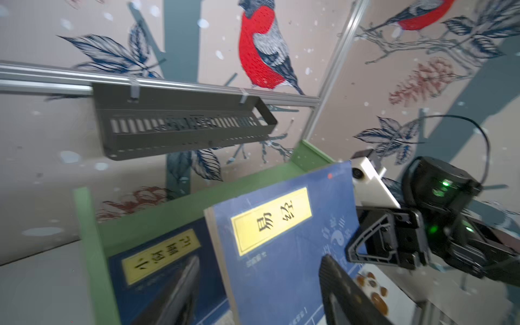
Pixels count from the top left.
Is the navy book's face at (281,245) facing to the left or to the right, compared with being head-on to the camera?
Right
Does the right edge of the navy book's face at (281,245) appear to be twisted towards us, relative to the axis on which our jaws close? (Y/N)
N
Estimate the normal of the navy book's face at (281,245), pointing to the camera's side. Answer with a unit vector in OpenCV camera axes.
(0.57, -0.09, -0.82)
